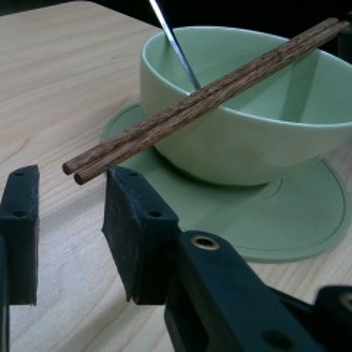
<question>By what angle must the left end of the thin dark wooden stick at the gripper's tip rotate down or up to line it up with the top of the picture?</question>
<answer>turn it up by 30 deg</answer>
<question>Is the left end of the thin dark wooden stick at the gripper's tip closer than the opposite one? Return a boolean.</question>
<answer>true</answer>
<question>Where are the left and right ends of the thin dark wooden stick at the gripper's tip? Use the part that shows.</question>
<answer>(68, 178) and (346, 19)</answer>
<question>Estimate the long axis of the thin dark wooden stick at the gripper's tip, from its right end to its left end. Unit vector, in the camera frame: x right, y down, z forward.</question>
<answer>(-0.56, 0.43, -0.71)</answer>
